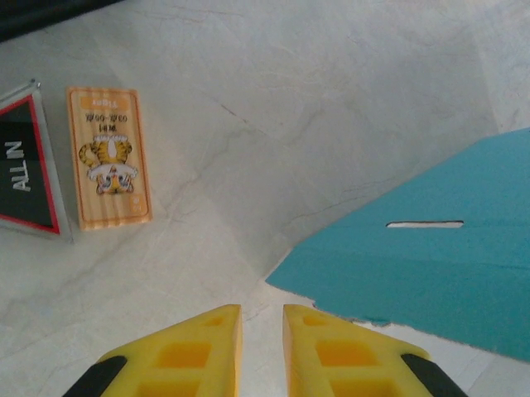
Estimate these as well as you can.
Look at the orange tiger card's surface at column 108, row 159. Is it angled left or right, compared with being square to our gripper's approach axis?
Right
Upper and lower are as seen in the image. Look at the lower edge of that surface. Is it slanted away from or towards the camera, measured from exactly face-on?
Towards
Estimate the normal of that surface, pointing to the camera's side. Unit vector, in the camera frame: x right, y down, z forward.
x=0.52, y=-0.11, z=-0.85
